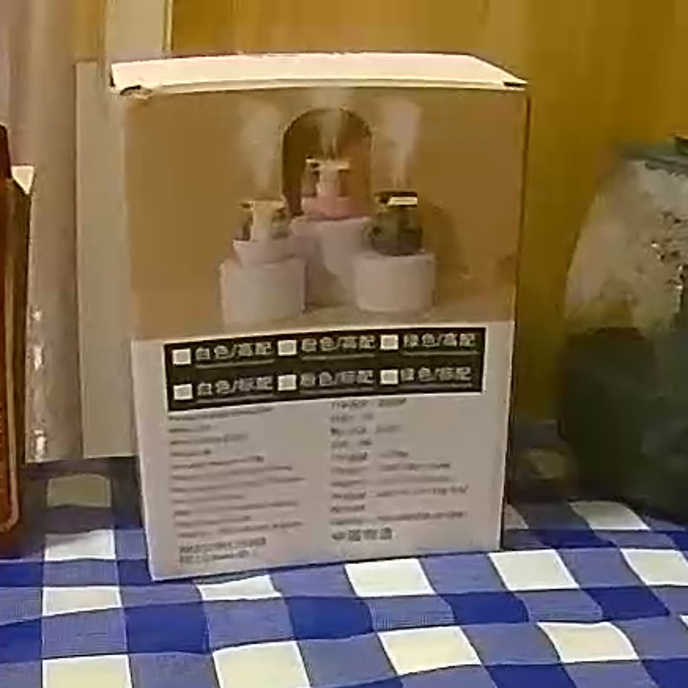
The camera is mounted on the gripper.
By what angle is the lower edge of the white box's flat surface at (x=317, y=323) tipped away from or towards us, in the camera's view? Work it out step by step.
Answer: Normal (right, down, forward): (0.19, 0.24, -0.95)
Result: Away from us by 13 degrees.
